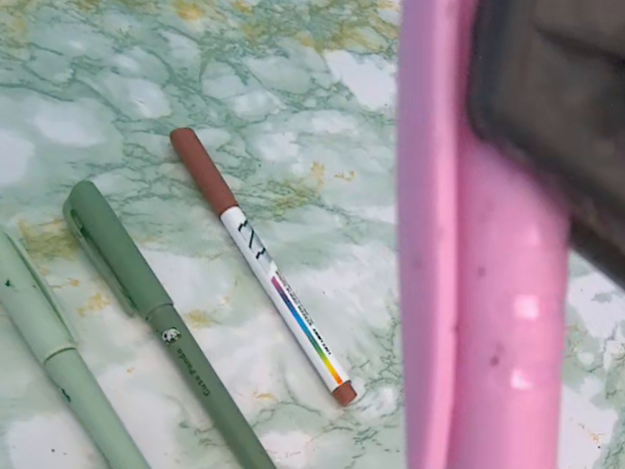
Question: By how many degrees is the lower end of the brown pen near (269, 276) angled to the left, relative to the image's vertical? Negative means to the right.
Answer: -32

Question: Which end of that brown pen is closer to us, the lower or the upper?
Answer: lower

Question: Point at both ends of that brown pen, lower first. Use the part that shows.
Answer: (349, 403) and (176, 129)

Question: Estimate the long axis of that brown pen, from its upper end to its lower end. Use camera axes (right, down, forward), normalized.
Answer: x=0.52, y=0.78, z=-0.35

